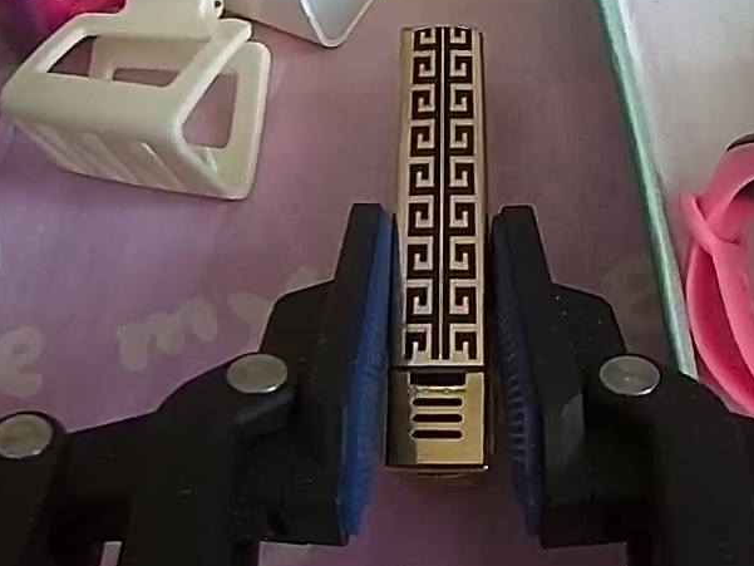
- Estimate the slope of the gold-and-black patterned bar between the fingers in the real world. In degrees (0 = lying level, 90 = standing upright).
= 1 degree
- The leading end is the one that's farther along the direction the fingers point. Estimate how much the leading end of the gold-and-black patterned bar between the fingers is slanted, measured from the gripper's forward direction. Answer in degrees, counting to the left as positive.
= -2
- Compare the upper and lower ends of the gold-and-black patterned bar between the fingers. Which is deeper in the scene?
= the upper end
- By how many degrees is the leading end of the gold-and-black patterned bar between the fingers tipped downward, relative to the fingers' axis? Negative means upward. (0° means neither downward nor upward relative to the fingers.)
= -36
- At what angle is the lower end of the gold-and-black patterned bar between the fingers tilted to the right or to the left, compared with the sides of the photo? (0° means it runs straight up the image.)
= 2 degrees to the left
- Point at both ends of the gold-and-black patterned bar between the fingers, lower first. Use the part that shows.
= x=435, y=473 and x=447, y=26
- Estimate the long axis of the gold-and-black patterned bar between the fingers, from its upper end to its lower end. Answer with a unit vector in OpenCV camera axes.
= [-0.06, 0.94, -0.33]
